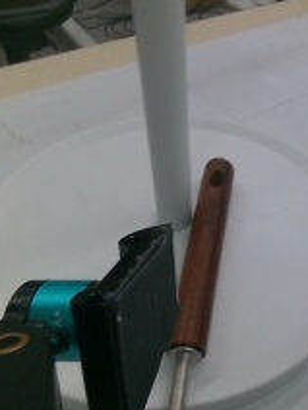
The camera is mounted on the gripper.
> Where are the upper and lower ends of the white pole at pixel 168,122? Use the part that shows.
159,0 and 175,229
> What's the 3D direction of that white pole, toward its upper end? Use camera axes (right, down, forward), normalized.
(-0.08, -0.74, -0.67)
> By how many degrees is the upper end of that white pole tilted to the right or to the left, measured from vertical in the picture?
4° to the left
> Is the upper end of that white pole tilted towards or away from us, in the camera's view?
towards us
